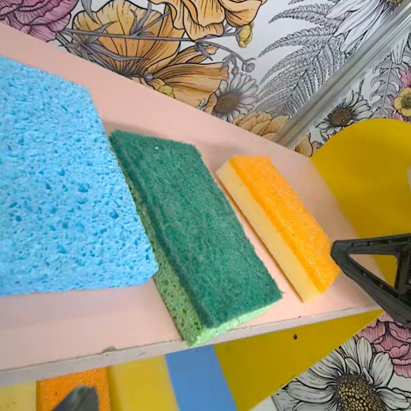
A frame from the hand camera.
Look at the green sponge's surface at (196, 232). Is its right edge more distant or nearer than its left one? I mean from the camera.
More distant

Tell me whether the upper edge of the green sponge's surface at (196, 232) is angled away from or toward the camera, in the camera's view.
Away from the camera

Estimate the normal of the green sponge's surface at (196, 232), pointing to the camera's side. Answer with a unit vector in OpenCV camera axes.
x=0.62, y=-0.61, z=-0.50

